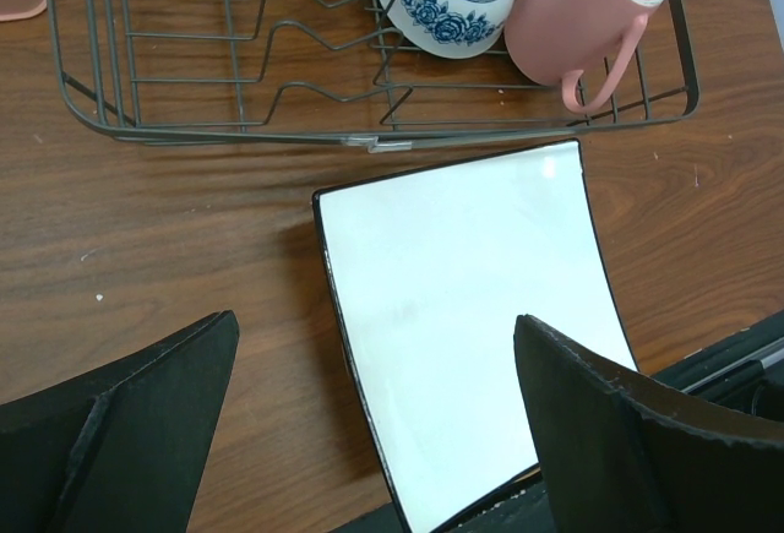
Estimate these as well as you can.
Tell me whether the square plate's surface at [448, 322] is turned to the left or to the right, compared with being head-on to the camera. to the right
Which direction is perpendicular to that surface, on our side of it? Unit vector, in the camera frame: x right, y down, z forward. [0.38, -0.06, -0.92]
